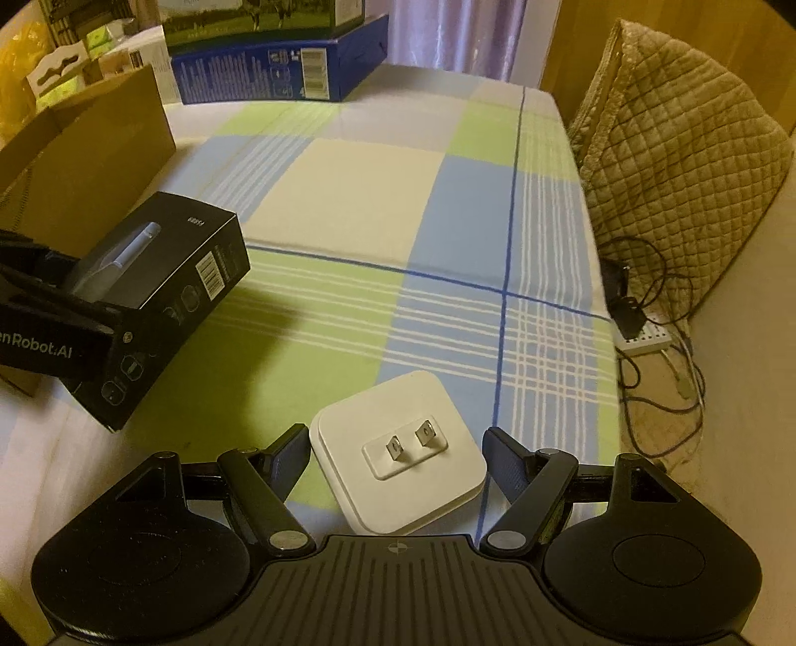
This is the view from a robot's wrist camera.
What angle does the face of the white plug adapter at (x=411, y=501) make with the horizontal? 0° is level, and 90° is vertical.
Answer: 5°
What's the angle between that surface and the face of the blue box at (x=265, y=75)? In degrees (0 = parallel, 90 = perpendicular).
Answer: 88°
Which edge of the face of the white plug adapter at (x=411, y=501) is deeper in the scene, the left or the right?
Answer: right
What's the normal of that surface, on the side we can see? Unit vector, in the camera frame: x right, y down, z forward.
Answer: x=0.13, y=-0.54, z=-0.83
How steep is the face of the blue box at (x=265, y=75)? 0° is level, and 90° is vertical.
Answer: 90°
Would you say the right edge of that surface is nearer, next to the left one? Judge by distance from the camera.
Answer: yep
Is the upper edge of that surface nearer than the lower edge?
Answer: yep
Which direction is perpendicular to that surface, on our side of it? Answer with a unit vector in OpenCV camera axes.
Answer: x=-0.25, y=0.81, z=-0.52
